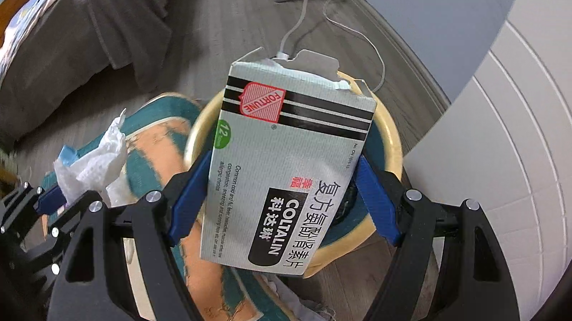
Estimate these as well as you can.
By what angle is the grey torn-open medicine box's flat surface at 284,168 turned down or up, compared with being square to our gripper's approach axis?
6° up

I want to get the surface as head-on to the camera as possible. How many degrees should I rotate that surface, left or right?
Turn it 7° left

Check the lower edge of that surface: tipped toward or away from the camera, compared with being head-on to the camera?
Away

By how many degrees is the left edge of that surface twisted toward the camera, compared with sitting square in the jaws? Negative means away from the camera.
6

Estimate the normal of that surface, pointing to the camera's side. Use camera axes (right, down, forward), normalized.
(0.12, 0.43, -0.89)

